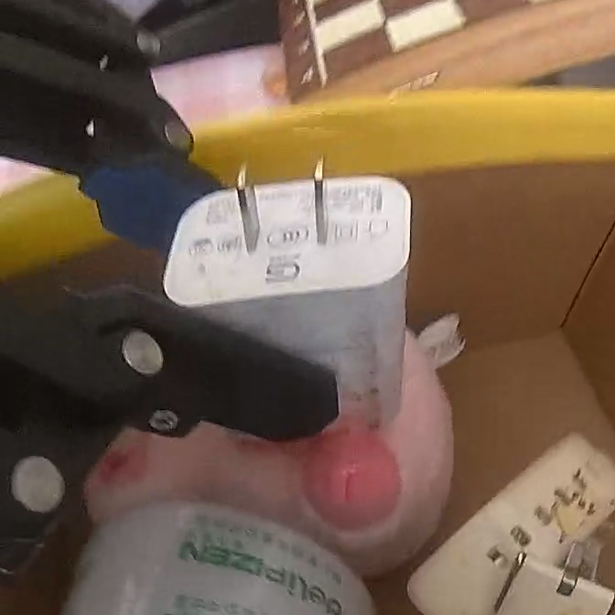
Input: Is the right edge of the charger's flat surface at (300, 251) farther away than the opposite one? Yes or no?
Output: no
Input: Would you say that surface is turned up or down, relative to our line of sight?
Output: up
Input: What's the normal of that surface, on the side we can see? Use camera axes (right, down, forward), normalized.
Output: [-0.12, -0.59, -0.80]
